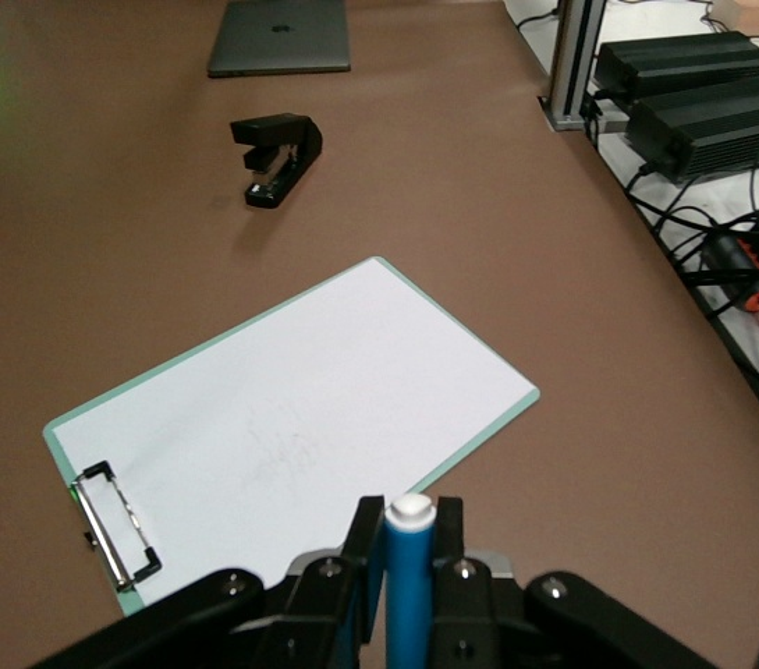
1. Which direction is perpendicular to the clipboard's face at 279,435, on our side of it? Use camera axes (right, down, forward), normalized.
[-0.06, -0.68, -0.73]
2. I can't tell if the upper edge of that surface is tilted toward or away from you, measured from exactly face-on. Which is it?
Away.
